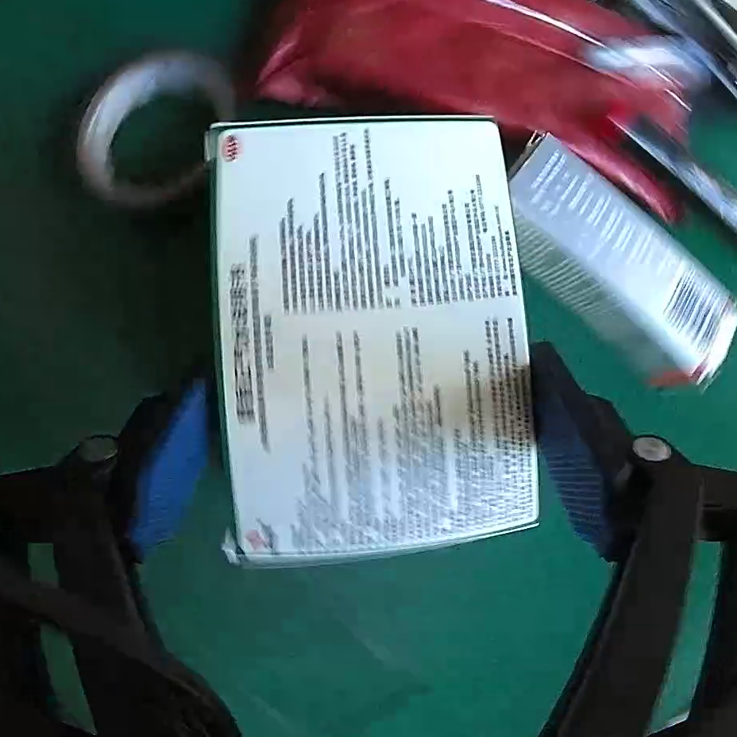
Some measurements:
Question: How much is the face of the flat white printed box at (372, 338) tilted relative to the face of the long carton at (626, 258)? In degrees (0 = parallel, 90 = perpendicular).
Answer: 6 degrees

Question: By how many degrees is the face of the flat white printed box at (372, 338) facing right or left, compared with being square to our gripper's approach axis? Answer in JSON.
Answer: {"direction": "right", "degrees": 8}

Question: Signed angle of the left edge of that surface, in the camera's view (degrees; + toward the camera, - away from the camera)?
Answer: 7

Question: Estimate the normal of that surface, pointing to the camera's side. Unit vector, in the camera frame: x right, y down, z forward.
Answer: [0.11, -0.03, -0.99]

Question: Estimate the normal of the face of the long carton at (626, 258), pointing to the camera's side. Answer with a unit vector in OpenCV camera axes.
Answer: [0.02, 0.03, -1.00]

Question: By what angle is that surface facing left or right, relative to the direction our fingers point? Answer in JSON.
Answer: {"direction": "right", "degrees": 2}

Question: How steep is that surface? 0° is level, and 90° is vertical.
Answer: 3 degrees

